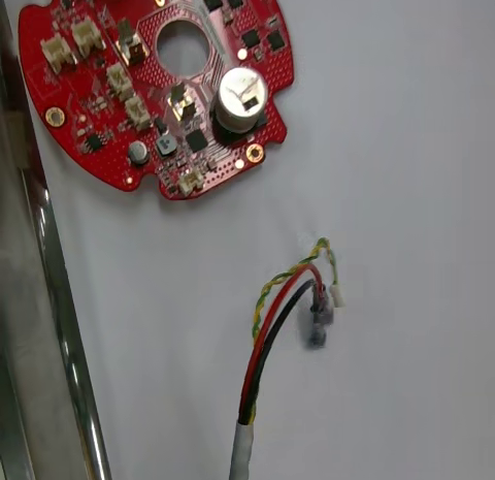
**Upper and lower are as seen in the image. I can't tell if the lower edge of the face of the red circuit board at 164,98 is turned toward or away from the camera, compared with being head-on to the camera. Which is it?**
Toward

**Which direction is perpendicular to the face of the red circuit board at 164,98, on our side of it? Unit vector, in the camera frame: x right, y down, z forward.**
(0.16, -0.09, -0.98)

